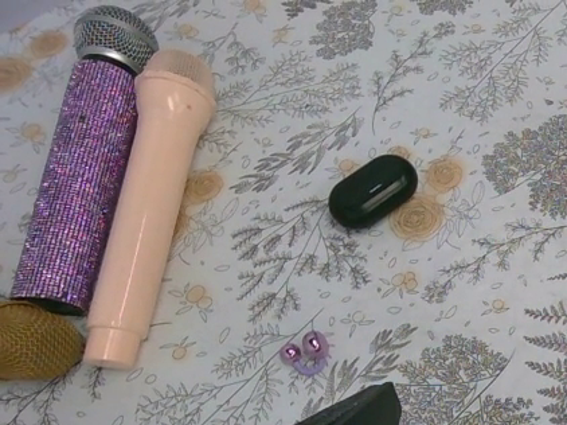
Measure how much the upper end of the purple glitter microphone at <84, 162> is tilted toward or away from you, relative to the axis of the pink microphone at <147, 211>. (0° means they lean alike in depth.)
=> away by 4 deg
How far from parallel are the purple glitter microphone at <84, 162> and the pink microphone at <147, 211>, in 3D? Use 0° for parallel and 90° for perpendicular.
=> 4 deg
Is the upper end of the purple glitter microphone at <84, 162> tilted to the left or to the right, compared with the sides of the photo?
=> right
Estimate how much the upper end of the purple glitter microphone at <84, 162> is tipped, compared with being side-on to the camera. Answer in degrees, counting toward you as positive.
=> -30
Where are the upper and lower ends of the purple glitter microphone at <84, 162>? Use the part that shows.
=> <119, 8> and <48, 312>
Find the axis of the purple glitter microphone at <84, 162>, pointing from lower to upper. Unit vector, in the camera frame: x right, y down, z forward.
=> [0.12, -0.88, 0.47]
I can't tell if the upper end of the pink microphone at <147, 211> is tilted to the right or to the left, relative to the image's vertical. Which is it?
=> right
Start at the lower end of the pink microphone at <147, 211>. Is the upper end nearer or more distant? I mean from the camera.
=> more distant
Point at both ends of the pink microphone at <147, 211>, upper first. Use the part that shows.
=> <186, 53> and <109, 367>
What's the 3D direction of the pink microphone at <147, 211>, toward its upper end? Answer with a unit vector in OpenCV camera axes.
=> [0.17, -0.89, 0.42]
